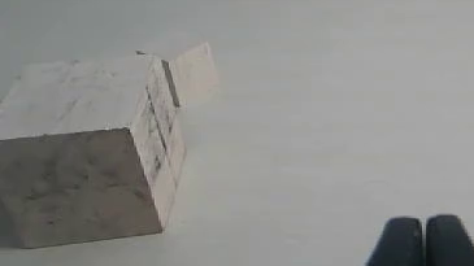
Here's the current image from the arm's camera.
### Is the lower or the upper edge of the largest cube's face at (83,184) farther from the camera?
Lower.

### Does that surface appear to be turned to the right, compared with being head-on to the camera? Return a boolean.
False

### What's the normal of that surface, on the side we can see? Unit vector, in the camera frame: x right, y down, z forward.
(-0.13, 0.58, -0.80)

